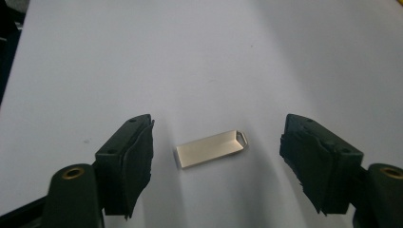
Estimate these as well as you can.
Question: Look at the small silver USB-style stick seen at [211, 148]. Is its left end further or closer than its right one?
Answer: closer

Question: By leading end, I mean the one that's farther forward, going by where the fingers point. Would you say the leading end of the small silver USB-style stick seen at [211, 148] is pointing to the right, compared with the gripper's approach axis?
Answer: yes

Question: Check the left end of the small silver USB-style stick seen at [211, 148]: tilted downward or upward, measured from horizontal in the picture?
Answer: down

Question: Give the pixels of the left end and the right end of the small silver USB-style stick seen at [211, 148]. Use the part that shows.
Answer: [176, 159] and [245, 138]

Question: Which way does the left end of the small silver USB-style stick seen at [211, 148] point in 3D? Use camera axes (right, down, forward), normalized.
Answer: x=-0.95, y=0.26, z=-0.20

